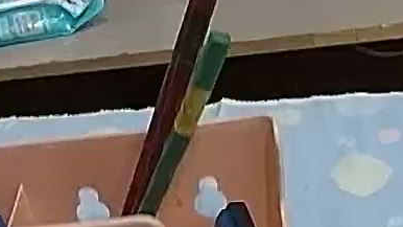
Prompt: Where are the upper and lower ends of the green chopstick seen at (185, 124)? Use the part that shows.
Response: (223, 31) and (145, 216)

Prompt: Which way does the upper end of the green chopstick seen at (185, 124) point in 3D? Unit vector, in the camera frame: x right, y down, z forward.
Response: (0.34, -0.78, -0.52)

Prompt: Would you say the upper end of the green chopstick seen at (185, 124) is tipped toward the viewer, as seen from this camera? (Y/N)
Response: Y

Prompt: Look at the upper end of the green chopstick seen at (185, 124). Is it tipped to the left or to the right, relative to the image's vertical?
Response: to the right

